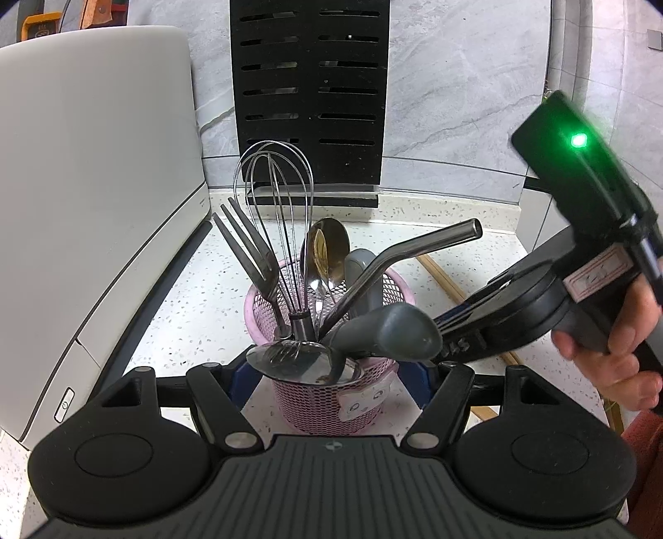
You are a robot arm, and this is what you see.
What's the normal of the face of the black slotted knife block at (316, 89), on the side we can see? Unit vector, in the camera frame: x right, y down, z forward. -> (-0.07, 0.61, -0.79)
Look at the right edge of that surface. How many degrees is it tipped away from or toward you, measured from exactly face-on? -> toward by 7 deg
